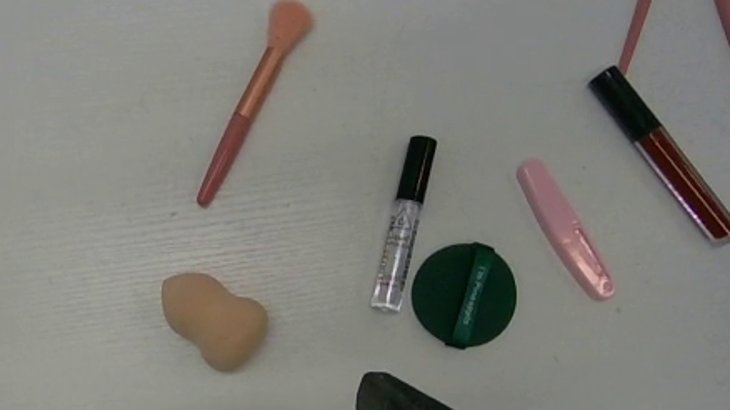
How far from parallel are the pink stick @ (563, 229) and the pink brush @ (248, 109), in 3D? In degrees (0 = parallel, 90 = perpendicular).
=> 54°
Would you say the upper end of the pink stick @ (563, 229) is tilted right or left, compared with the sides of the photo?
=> left
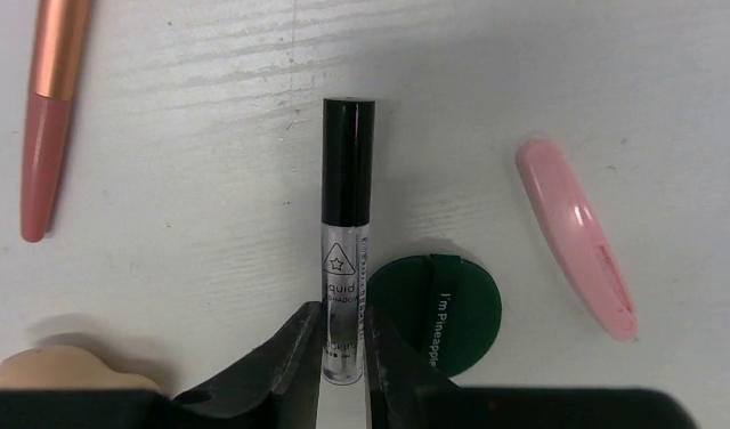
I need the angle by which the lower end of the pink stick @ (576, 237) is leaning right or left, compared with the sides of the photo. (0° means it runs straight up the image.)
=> 26° right
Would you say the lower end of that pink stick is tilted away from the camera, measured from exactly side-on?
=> yes
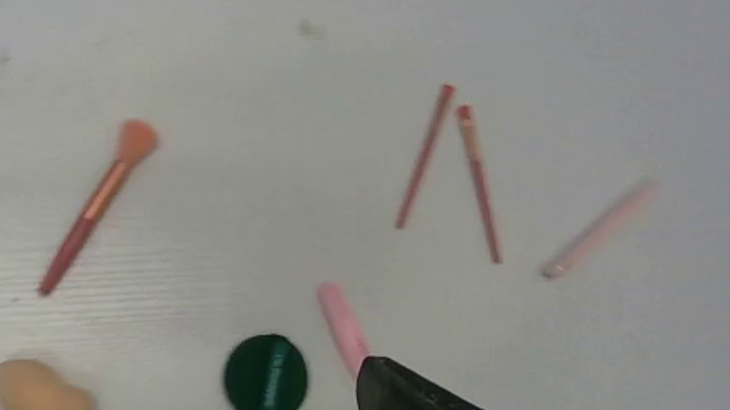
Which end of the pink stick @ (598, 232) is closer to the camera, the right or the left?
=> the left end
